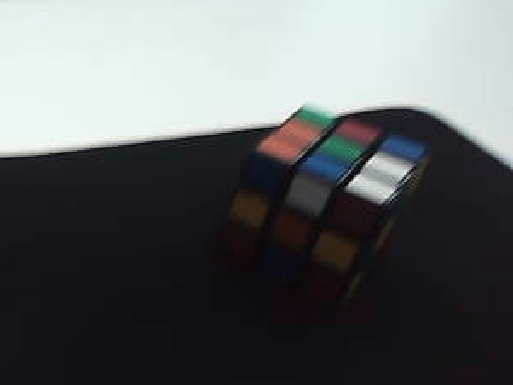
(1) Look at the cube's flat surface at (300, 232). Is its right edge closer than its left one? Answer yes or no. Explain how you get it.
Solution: Normal (right, down, forward): [-0.42, 0.39, -0.82]
Result: yes
